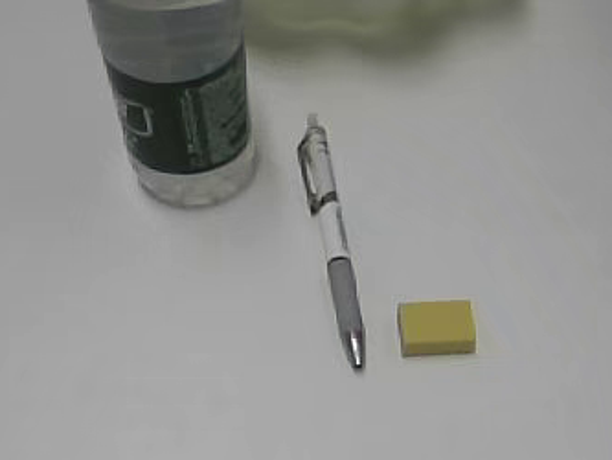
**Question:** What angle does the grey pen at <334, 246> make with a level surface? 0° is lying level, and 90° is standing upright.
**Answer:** 1°.

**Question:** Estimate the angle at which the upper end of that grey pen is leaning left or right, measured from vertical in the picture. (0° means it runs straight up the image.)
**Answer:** Left by 12°.

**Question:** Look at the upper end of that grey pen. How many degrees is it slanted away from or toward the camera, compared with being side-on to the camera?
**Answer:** Away from the camera by 40°.

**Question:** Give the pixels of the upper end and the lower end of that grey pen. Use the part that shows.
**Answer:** <306, 116> and <361, 369>

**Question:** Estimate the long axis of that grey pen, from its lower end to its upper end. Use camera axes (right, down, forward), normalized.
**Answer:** [-0.15, -0.74, 0.65]

